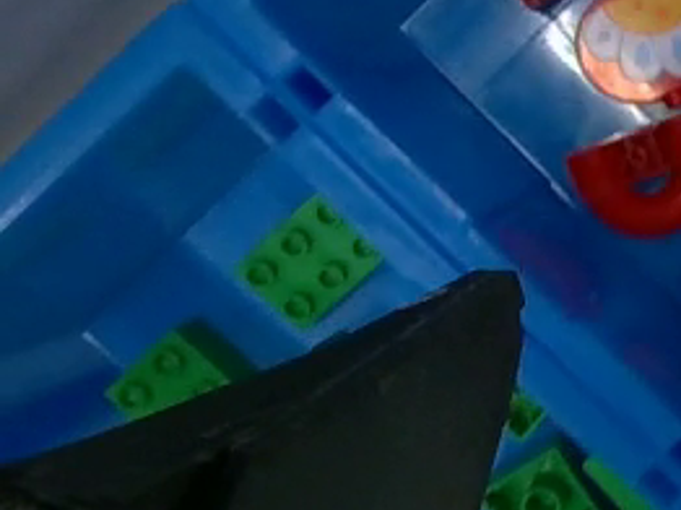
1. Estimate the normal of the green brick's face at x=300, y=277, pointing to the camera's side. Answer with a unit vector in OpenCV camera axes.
[-0.32, 0.24, -0.92]
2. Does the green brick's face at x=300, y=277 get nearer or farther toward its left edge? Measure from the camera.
Farther.
